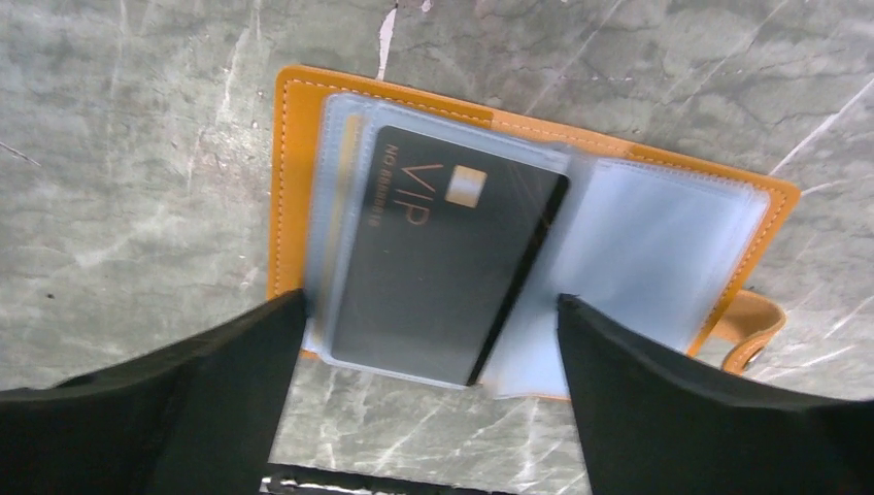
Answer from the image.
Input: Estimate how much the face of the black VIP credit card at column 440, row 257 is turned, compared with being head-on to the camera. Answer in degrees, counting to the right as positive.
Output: 0
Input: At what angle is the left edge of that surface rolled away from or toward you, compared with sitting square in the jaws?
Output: toward me by 1 deg
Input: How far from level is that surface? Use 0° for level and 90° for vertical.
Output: 2 deg
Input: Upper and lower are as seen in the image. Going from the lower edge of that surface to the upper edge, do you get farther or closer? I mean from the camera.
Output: closer
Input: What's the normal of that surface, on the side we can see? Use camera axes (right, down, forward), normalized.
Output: (0.00, 0.48, -0.88)
